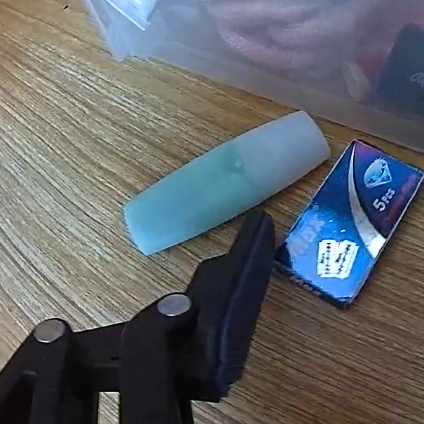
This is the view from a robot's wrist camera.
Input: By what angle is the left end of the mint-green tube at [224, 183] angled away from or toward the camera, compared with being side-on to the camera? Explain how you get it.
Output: Ends: left [129, 237]; right [320, 129]
Axis, right to left (right, down, forward): x=-0.87, y=0.50, z=0.00
Result: Toward by 4 degrees.
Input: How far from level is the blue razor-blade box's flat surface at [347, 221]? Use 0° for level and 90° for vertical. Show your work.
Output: Normal (right, down, forward): x=-0.31, y=-0.33, z=-0.89
Up: x=-0.29, y=-0.40, z=-0.87
Result: 5 degrees.
